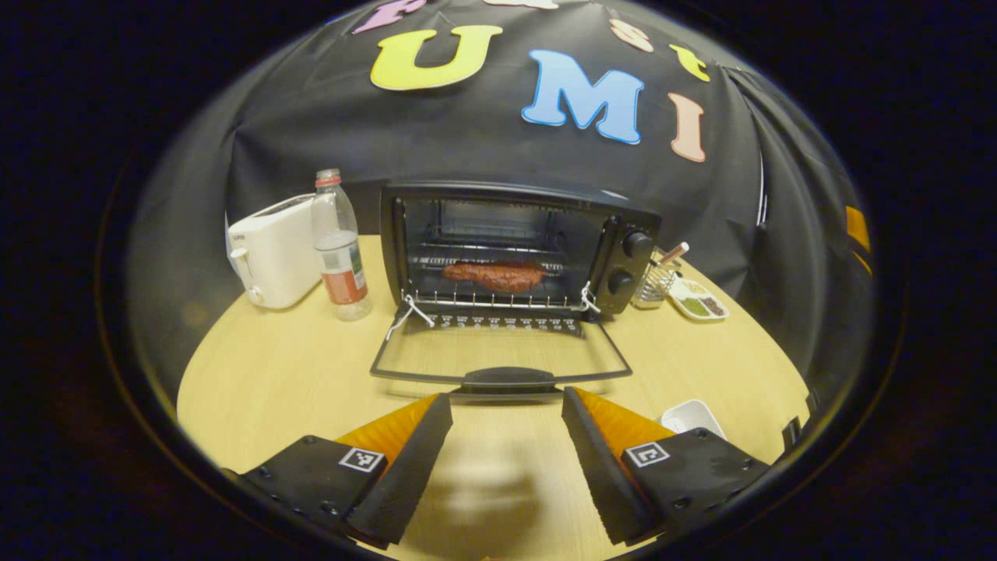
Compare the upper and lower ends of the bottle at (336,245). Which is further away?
lower
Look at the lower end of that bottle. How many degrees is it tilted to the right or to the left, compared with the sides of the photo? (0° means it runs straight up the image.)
12° right
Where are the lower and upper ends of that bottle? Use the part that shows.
(357,319) and (327,169)
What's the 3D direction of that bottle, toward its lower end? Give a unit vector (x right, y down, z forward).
(-0.05, 0.88, 0.48)
